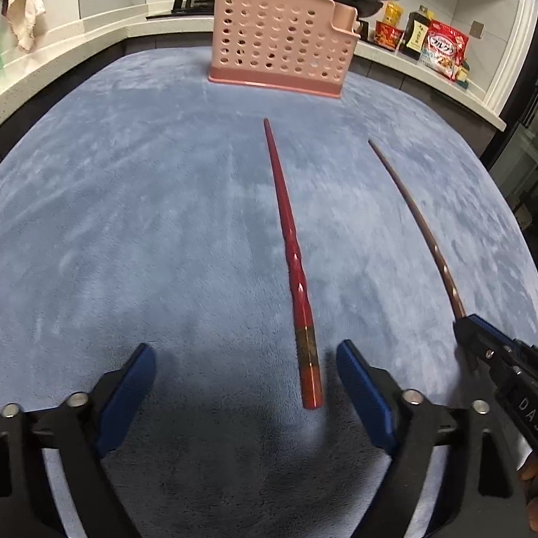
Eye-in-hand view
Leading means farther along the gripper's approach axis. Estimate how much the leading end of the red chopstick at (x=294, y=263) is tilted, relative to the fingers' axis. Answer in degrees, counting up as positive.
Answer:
44
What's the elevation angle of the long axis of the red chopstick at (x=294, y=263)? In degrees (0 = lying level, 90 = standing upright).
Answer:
1°
